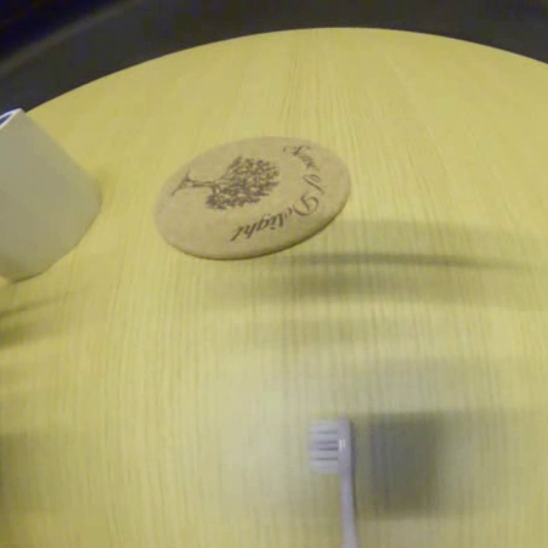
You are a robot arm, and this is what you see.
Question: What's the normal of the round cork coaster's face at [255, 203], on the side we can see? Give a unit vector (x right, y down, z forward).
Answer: (-0.13, -0.52, -0.85)

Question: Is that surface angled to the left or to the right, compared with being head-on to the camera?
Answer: Left

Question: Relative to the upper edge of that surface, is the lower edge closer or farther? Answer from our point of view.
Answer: Closer

